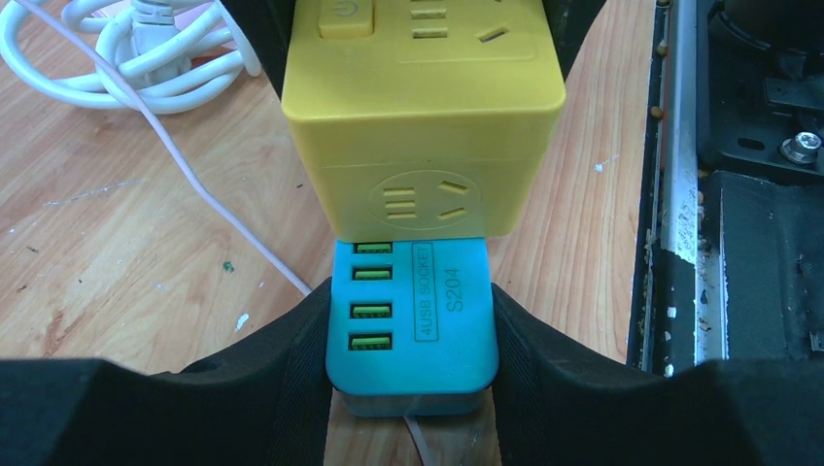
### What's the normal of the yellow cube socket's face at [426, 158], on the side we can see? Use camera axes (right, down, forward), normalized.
x=0.03, y=0.87, z=-0.49

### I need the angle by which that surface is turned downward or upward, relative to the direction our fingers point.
11 deg downward

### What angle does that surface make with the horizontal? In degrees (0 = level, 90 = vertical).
88 deg

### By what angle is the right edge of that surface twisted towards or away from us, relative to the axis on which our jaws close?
3 deg away from us

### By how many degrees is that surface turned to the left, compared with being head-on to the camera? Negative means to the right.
-4

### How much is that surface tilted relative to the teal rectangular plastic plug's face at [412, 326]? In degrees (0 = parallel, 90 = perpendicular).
89 deg

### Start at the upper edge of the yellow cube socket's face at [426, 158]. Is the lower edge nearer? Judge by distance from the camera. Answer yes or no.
no

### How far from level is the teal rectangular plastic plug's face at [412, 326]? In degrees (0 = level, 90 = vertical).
1 deg

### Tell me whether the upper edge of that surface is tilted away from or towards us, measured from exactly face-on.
away from us

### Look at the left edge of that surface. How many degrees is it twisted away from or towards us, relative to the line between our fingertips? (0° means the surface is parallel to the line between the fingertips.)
1 deg away from us

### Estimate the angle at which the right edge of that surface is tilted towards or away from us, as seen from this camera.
2 deg towards us

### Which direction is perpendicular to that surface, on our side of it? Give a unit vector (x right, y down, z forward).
x=-0.03, y=-0.51, z=-0.86

